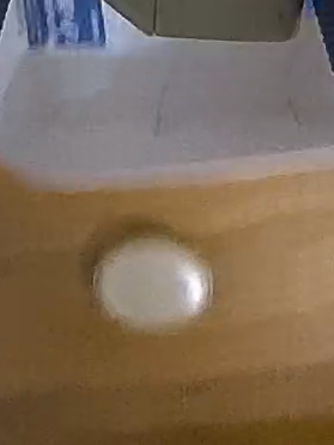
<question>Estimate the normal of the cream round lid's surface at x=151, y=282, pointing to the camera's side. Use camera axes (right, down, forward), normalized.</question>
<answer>[-0.05, 0.35, -0.94]</answer>
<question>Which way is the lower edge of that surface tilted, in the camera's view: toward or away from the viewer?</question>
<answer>Away.</answer>
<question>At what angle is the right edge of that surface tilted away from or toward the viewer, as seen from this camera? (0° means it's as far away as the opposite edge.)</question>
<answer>5 degrees toward.</answer>
